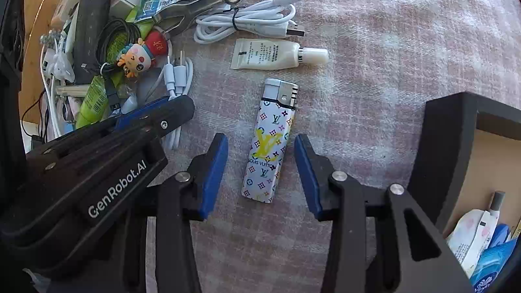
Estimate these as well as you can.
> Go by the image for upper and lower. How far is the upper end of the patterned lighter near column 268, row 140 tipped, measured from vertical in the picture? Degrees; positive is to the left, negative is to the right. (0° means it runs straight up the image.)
-13
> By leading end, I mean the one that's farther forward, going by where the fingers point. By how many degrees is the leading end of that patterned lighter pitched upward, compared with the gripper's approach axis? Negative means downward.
68
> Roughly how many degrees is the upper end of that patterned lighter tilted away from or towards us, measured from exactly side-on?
8 degrees towards
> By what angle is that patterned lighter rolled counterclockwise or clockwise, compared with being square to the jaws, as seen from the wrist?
14 degrees CW
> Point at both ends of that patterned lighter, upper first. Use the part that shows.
column 282, row 80 and column 253, row 200
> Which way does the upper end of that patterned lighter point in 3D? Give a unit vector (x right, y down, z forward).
(0.22, -0.96, -0.16)
